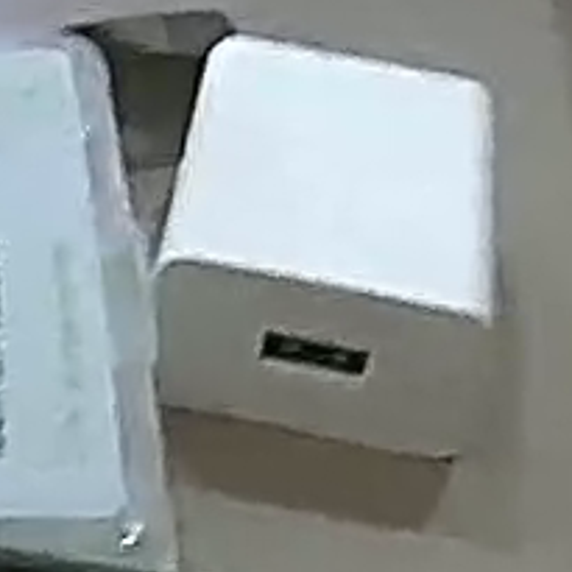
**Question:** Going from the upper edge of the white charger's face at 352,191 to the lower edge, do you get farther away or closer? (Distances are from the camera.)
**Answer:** Closer.

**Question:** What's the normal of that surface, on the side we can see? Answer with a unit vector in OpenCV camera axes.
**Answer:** x=0.15, y=-0.75, z=-0.65

